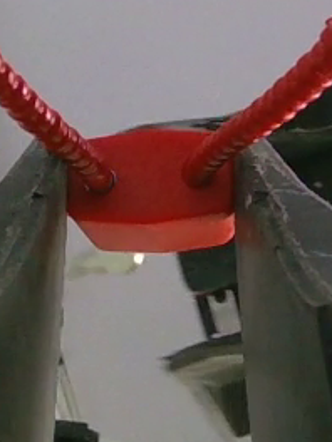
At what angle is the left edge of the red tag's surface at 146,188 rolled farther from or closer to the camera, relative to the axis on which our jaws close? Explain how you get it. Normal (right, down, forward): [-0.13, -0.31, -0.94]
Line between the fingertips: [1.00, 0.00, -0.01]
Result: 7 degrees farther from the camera.
